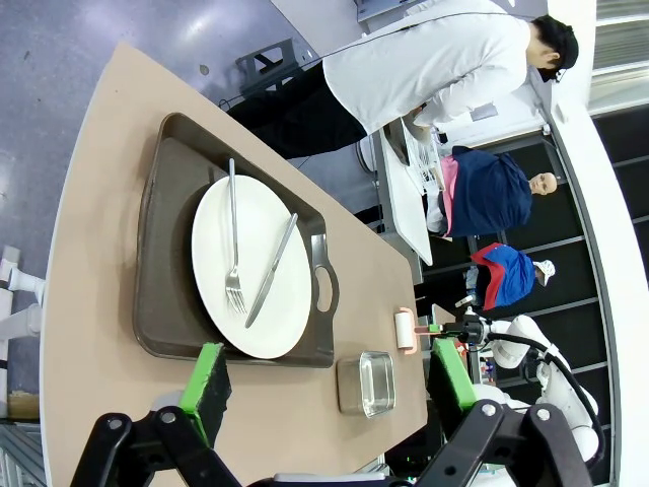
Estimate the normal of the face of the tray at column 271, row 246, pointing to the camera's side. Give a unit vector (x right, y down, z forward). (0.83, -0.24, -0.51)
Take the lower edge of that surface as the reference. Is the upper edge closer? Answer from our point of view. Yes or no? no
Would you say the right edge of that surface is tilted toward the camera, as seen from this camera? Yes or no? no
